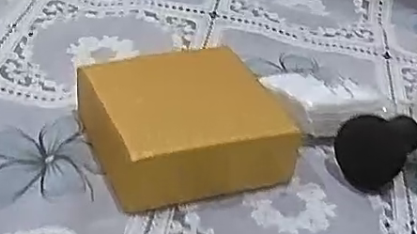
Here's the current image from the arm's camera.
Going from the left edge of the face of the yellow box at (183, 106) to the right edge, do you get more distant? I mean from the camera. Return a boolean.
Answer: True
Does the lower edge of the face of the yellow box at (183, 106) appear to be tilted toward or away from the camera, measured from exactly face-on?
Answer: Toward.
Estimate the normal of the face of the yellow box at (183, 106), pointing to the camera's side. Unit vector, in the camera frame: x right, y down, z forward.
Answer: (0.12, -0.80, -0.58)
